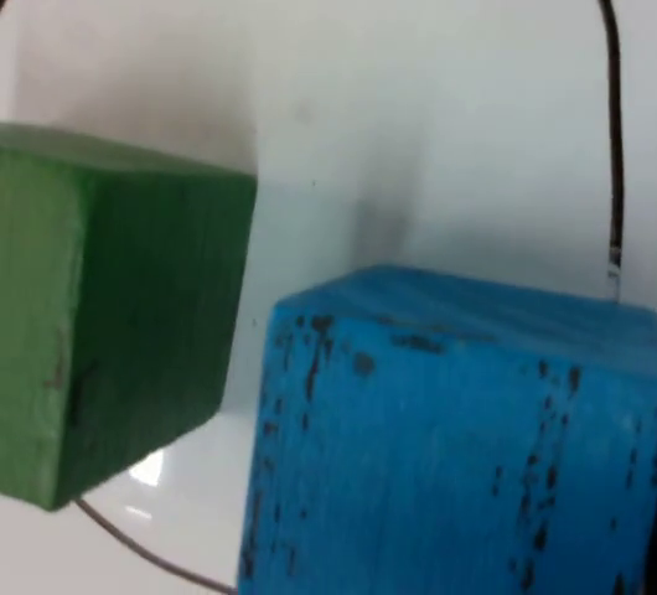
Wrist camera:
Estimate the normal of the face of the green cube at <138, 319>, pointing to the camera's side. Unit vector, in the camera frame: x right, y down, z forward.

(0.92, 0.22, -0.33)

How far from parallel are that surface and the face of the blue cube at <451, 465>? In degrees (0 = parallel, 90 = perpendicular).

87 degrees.

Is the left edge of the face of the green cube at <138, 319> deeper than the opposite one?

No.

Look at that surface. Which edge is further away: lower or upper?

Lower.

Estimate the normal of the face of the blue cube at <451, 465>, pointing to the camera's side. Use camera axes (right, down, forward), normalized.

(-0.30, 0.06, -0.95)

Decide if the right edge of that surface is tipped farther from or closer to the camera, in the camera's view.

Closer.

